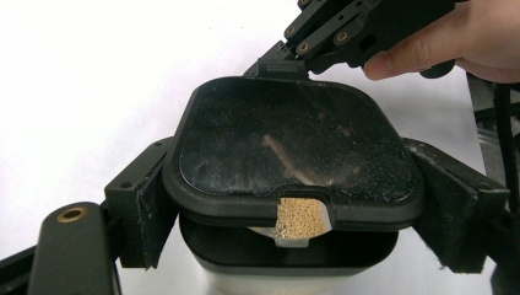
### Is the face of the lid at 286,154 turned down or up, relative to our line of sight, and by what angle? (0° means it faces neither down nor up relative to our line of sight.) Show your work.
Normal (right, down, forward): (0.07, -0.68, -0.73)
Result: Up by 42°.

